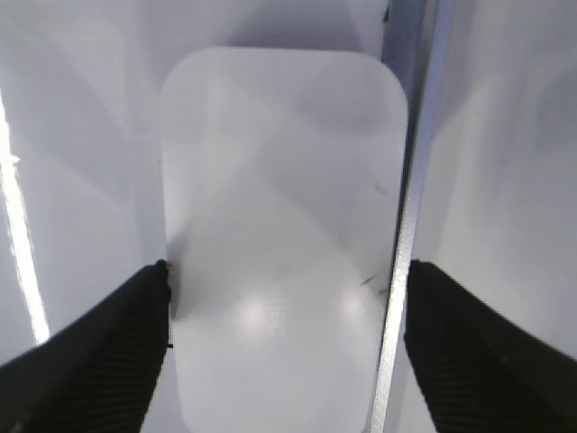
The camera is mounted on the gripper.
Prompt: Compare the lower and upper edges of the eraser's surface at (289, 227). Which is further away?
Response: Lower

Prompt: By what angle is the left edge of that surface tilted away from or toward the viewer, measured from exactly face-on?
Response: 1° toward

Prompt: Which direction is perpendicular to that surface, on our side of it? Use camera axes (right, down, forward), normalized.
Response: x=0.02, y=0.39, z=-0.92

